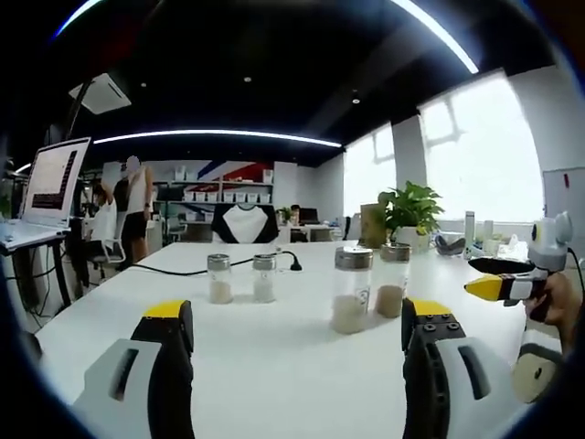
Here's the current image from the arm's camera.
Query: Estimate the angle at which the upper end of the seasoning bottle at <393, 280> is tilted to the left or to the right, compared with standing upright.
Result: 0 degrees
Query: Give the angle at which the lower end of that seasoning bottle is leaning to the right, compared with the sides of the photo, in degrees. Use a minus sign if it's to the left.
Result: -9
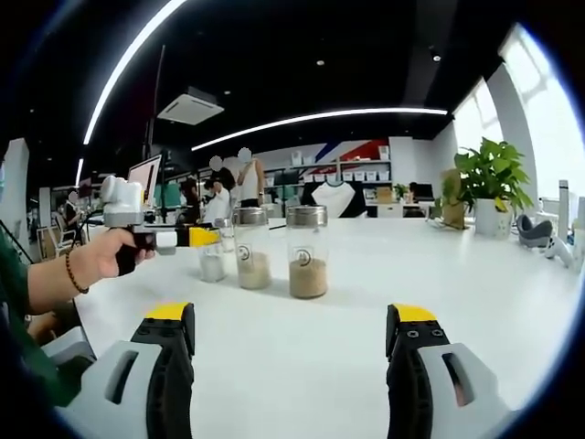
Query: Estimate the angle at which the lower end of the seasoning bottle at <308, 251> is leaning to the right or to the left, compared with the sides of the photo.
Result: 2 degrees right
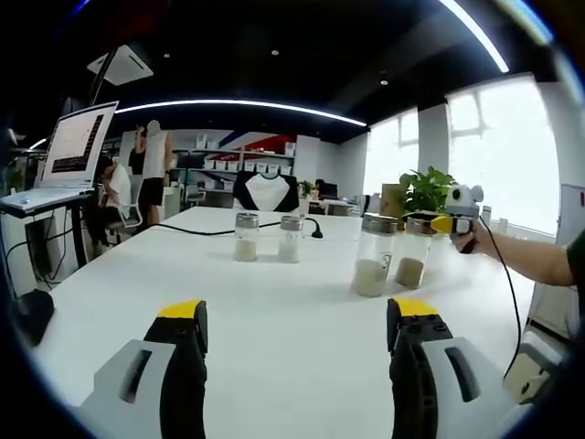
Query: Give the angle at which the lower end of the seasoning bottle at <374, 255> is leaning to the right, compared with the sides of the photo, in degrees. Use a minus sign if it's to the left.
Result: -10
